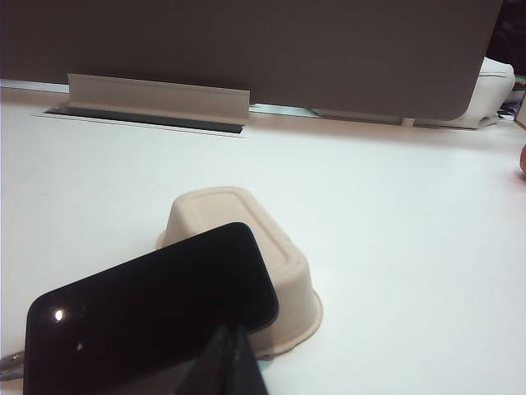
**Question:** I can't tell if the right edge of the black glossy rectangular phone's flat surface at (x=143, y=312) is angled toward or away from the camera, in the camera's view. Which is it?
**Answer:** Toward

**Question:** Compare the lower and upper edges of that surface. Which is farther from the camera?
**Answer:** Upper

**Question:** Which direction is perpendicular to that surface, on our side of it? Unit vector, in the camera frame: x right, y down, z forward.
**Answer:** (-0.13, -0.57, -0.81)

